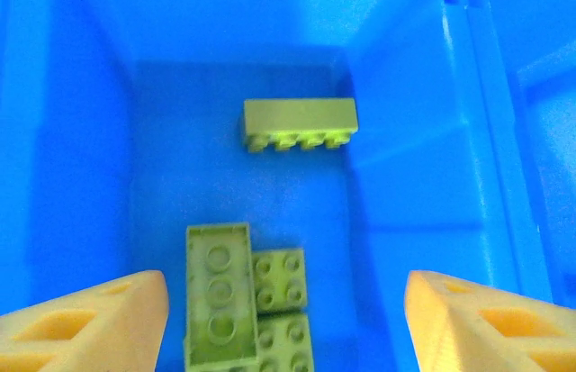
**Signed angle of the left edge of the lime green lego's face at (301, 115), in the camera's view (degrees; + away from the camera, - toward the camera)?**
-15

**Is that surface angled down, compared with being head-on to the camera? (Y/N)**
N

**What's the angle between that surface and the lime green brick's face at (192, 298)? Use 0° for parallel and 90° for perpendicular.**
13 deg

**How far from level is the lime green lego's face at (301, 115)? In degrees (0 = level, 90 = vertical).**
2 deg

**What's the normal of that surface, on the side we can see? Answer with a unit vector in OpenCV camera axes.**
(0.20, -0.16, -0.97)

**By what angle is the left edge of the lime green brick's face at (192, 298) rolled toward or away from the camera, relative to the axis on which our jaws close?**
11 deg toward

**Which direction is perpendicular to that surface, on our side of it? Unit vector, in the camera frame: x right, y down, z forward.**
(0.20, -0.38, -0.91)

